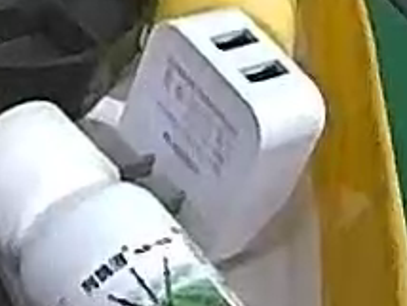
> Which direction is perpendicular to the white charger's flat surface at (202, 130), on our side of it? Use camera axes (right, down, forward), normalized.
[-0.74, 0.20, -0.64]
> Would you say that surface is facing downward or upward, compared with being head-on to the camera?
down
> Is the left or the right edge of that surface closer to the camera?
right
